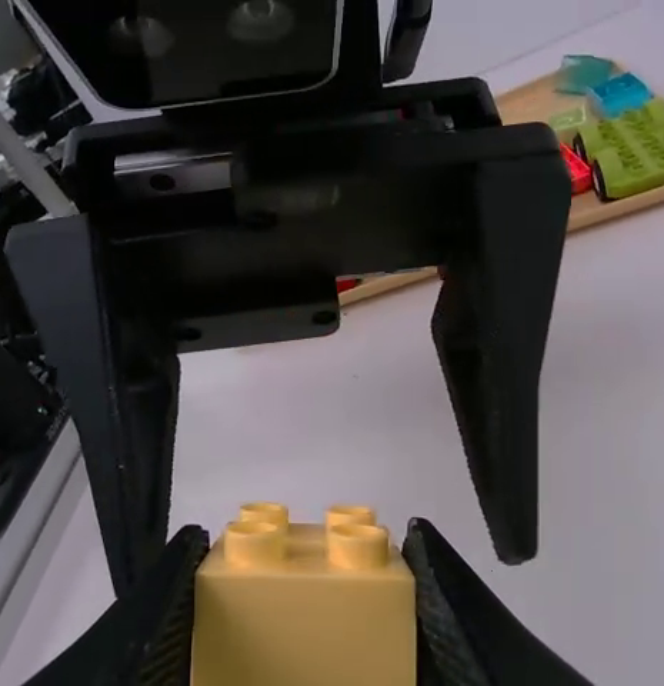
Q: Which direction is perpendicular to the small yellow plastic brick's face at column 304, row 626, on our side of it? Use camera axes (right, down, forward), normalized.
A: x=0.03, y=0.00, z=-1.00
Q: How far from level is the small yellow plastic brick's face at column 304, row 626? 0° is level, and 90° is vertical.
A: 56°
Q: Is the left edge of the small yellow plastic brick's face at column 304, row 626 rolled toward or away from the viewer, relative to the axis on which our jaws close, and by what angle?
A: 1° away
